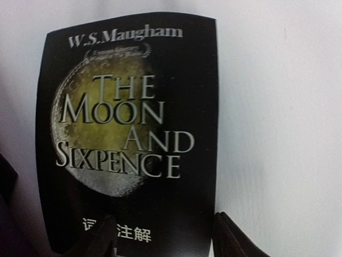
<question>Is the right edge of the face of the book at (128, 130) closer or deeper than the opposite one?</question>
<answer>Closer.</answer>
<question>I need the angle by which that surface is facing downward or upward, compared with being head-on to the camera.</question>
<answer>Down by 1°.</answer>
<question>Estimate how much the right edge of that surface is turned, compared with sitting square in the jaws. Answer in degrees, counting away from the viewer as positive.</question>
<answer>-6</answer>
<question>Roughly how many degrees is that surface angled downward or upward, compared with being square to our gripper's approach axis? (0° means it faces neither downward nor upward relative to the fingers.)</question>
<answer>Up by 26°.</answer>
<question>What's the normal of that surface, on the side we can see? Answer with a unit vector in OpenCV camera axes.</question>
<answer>[-0.08, 0.01, -1.00]</answer>
